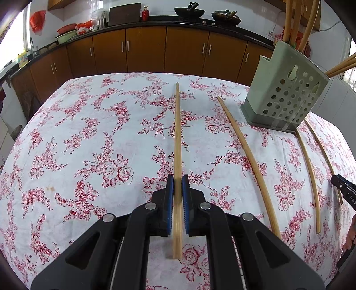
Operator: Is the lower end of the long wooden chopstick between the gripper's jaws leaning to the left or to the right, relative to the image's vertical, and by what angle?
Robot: 0 degrees
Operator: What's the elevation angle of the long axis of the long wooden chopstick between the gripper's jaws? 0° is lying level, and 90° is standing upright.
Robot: 0 degrees
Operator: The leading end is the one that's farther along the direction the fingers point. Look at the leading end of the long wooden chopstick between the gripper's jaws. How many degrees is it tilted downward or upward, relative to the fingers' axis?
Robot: up by 37 degrees
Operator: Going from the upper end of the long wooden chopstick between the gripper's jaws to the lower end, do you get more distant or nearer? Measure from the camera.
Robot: nearer
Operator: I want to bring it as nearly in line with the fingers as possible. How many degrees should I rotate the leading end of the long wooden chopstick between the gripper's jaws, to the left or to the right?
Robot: 0 degrees
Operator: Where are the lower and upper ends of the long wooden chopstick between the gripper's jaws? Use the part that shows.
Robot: (178, 259) and (177, 82)
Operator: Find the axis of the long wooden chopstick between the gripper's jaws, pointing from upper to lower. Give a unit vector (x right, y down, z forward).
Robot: x=0.00, y=0.79, z=-0.61
